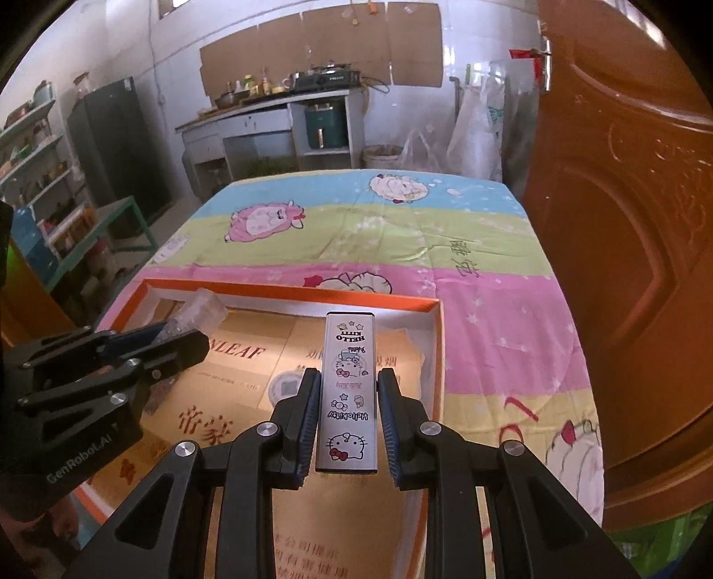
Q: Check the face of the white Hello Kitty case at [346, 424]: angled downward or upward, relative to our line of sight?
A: up
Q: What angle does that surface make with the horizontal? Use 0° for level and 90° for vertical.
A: 10°
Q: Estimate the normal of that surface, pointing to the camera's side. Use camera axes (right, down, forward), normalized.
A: [0.01, -0.60, -0.80]
